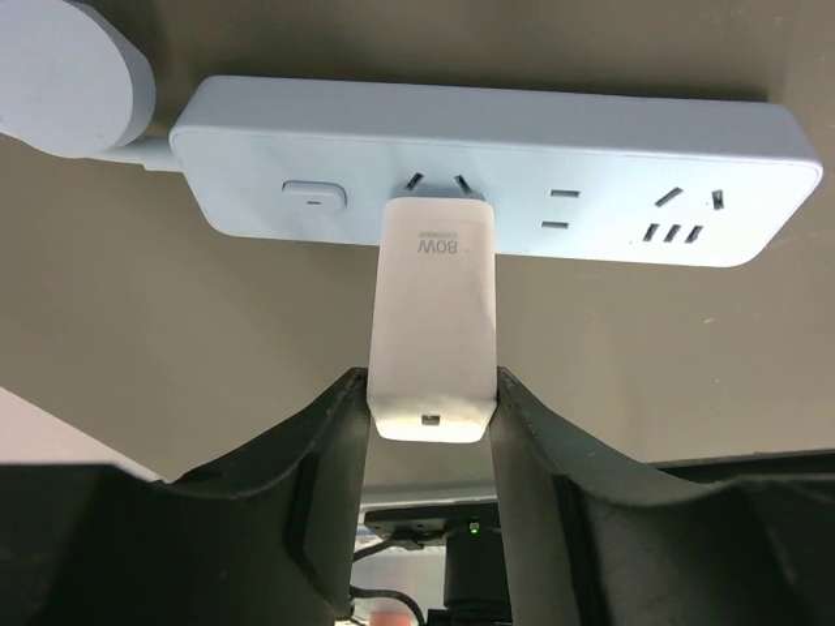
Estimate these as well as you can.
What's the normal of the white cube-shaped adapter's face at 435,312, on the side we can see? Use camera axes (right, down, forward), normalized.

[-0.03, -0.21, -0.98]

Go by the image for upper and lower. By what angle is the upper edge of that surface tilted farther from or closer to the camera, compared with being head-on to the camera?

12° farther

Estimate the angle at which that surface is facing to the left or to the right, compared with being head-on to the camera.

0°

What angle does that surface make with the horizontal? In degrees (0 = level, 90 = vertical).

63°

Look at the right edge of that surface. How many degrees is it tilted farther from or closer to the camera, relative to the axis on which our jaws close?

0°

